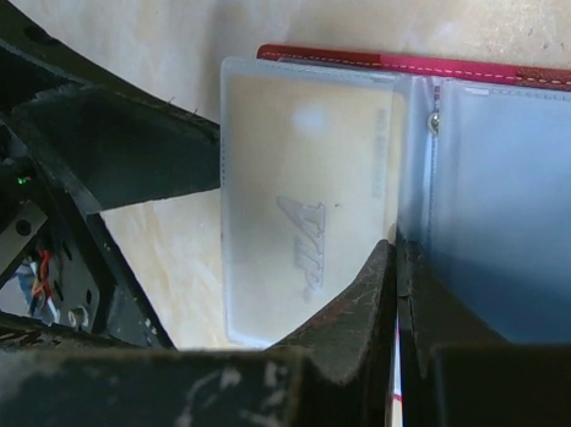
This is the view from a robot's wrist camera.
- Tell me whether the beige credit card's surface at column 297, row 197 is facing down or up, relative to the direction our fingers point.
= up
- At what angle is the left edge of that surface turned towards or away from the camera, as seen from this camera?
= 38 deg away from the camera
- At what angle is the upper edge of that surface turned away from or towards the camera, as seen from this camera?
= 16 deg towards the camera
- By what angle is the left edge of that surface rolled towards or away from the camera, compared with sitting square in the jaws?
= 25 deg away from the camera
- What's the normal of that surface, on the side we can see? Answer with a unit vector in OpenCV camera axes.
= (-0.62, 0.24, -0.75)
